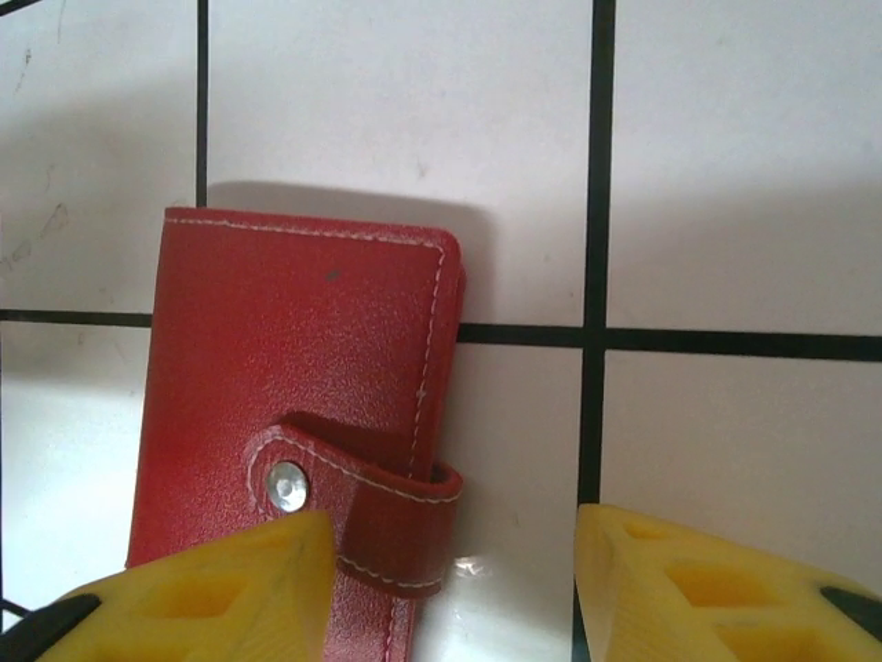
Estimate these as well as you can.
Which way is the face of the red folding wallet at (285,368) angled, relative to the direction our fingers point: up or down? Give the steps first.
Normal (right, down, forward): [-0.39, -0.04, -0.92]
Fingers: [0.00, -0.44, 0.90]
Result: Up

